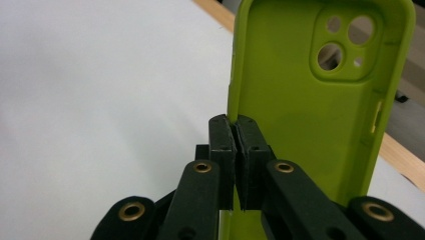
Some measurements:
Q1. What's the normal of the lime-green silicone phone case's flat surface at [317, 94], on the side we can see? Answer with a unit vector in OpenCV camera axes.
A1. [0.00, 0.19, -0.98]

